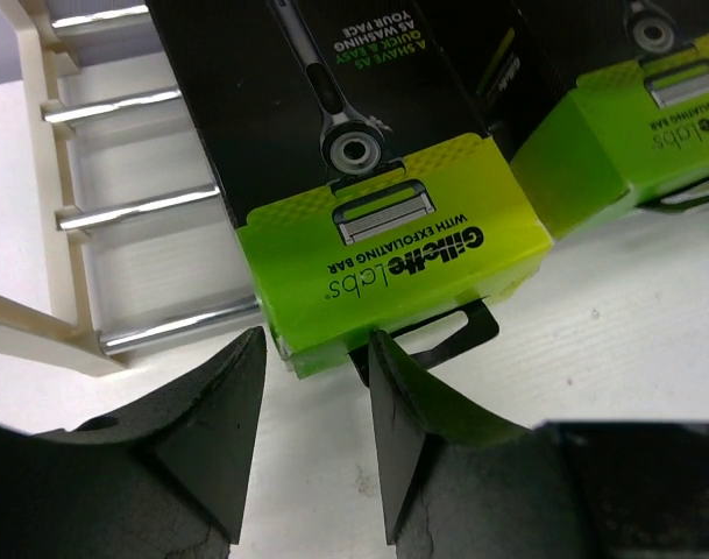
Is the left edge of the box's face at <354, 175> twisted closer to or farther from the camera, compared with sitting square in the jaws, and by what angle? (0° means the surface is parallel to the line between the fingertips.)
Closer by 5°.
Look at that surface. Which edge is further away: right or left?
Right.
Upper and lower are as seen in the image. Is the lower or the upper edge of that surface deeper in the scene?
Upper.
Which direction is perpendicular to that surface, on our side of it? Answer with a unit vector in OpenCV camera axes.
x=0.13, y=-0.26, z=-0.96
